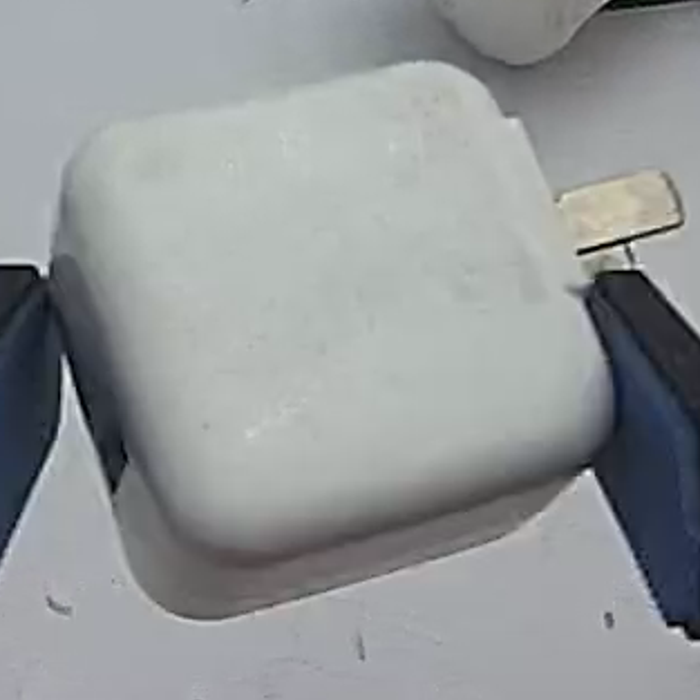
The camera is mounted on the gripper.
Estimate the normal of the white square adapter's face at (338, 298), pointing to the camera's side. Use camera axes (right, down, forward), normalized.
(0.17, -0.41, -0.90)
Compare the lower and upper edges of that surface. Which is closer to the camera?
lower
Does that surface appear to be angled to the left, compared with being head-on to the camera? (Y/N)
N
